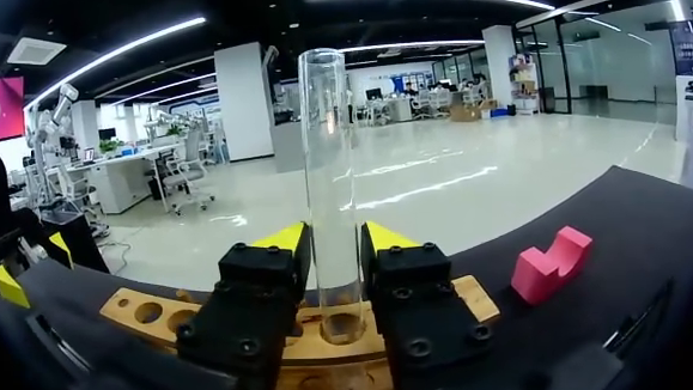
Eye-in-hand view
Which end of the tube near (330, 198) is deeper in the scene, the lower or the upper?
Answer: Lower
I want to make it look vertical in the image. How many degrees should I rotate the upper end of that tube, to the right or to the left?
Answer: Turn it right by 5 deg
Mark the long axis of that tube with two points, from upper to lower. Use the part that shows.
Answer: (320, 49) and (344, 343)
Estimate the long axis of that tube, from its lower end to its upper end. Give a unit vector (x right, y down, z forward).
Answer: [-0.07, -0.98, -0.19]
